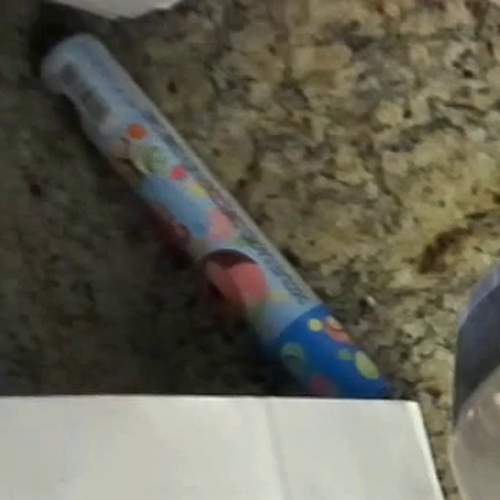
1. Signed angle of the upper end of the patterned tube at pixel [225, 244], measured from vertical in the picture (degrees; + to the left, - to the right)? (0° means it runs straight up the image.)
40
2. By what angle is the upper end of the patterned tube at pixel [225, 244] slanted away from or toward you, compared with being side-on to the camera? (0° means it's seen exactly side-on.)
Away by 19°
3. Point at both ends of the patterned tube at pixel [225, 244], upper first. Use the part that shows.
[56, 42] and [370, 417]
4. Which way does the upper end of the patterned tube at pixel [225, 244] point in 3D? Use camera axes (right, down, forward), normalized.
(-0.61, -0.73, 0.30)
